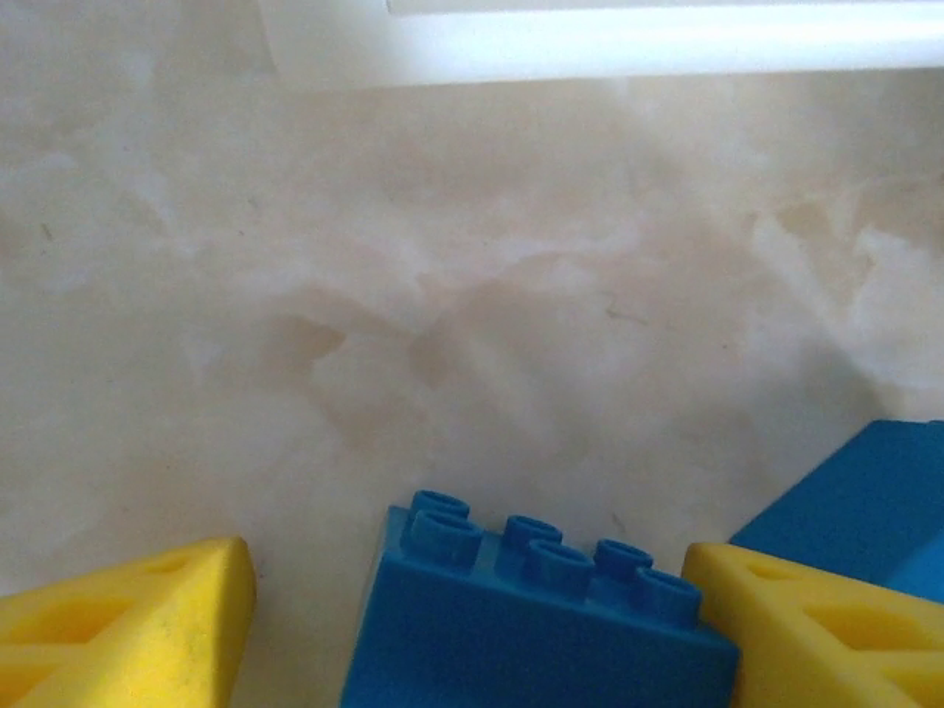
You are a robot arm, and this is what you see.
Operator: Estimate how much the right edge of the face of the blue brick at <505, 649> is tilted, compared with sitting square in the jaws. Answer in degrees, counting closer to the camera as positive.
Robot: -3
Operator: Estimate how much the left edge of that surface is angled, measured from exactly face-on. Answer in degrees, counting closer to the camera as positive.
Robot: 7
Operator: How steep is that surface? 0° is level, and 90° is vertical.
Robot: 3 degrees
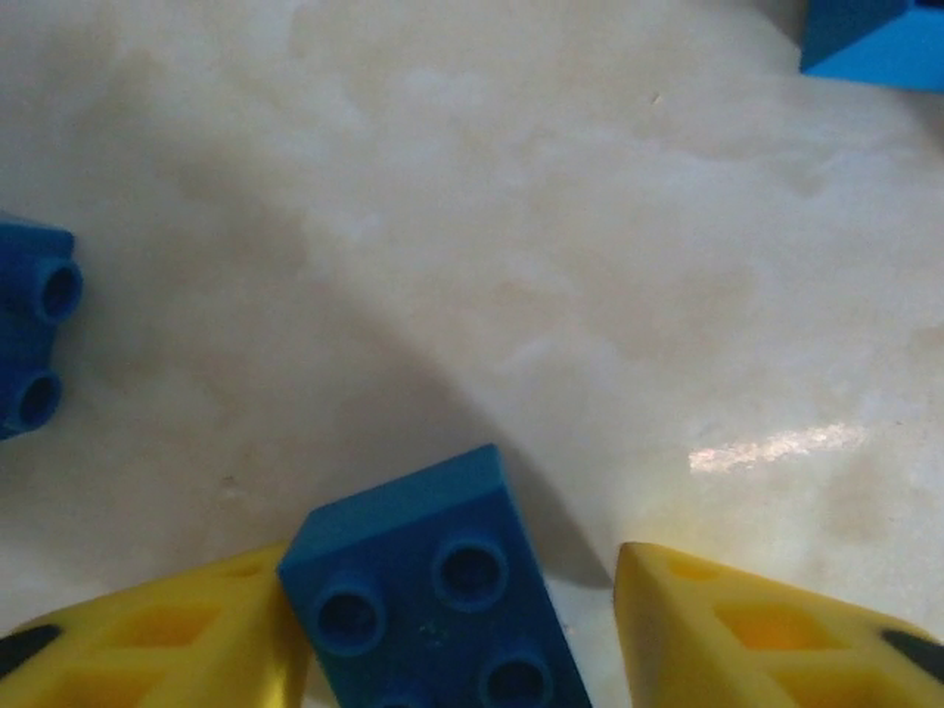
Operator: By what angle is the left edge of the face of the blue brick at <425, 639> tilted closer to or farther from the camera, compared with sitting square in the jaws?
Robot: 1 degree closer
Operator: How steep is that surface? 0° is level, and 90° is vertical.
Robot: 1 degree
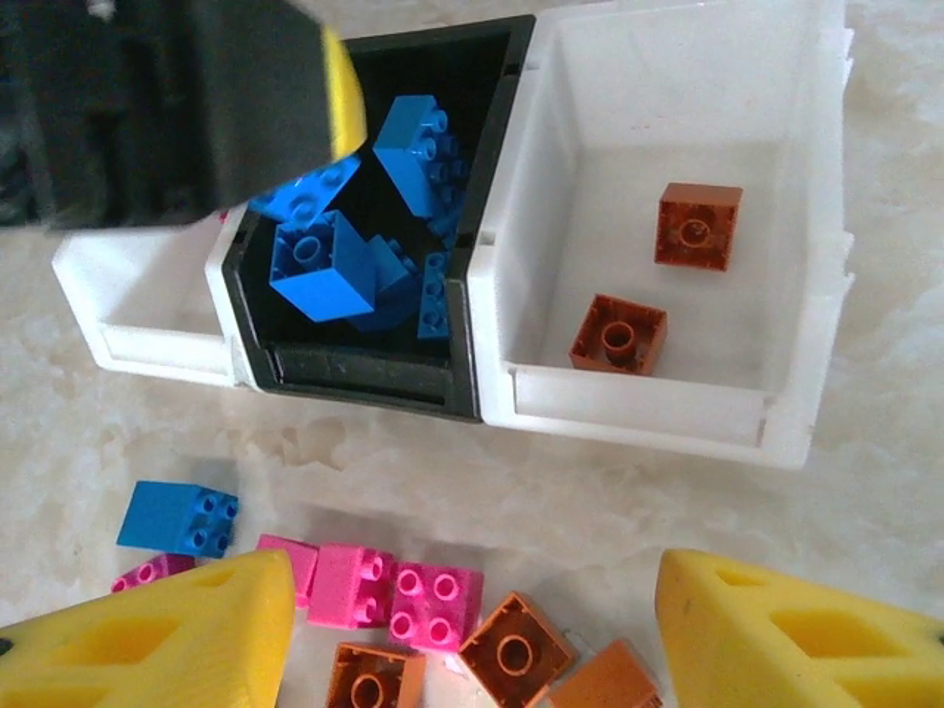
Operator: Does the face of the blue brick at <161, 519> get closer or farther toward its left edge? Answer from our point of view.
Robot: farther
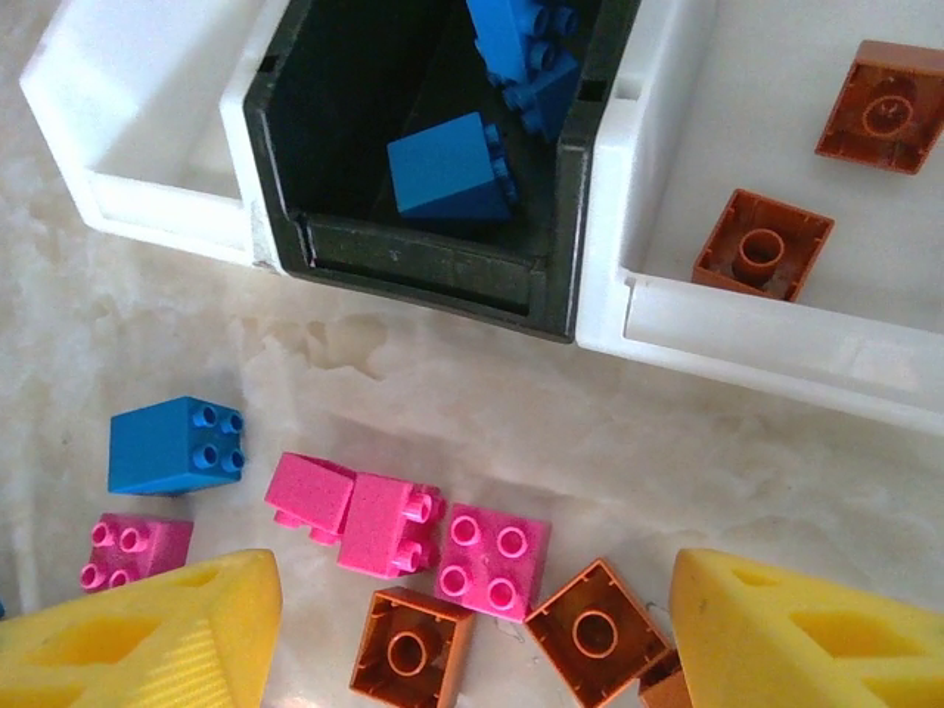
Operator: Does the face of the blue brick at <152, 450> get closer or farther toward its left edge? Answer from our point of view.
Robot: farther
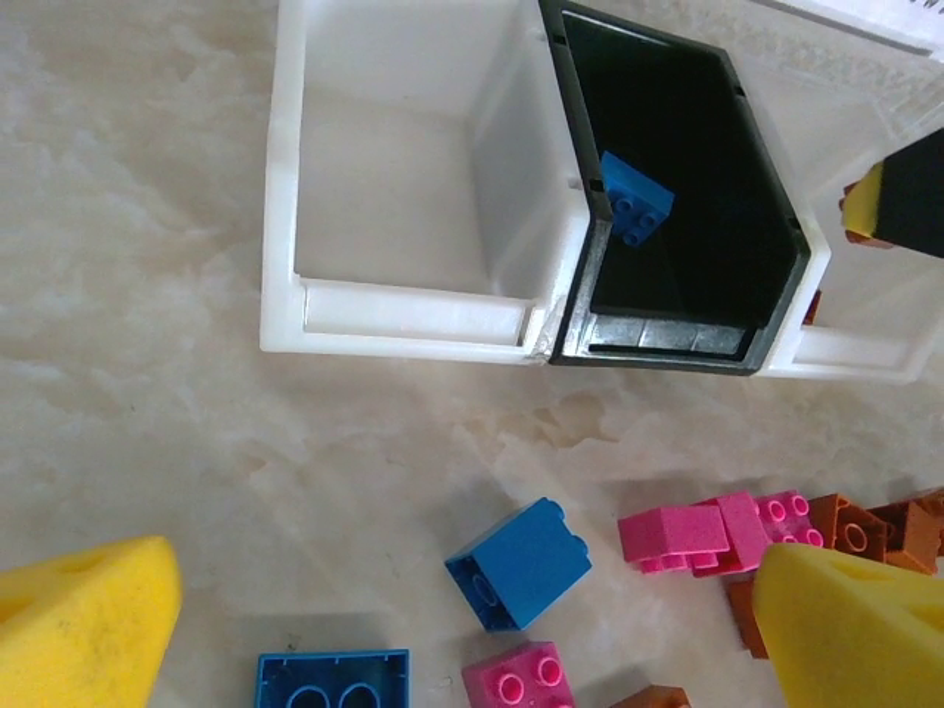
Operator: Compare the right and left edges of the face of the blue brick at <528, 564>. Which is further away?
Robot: right
